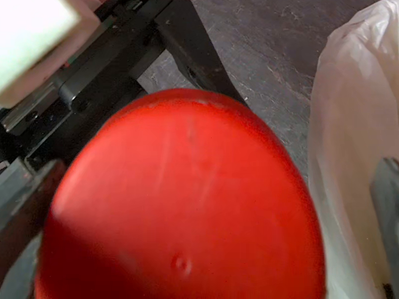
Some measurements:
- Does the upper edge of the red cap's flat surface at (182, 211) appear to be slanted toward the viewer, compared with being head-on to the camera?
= Yes.
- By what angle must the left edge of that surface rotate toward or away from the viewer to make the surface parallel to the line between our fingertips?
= Turn it 2 degrees away from the viewer.
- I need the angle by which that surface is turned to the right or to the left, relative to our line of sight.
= 4 degrees to the left.
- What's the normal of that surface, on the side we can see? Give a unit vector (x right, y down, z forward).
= [-0.02, 0.15, -0.99]
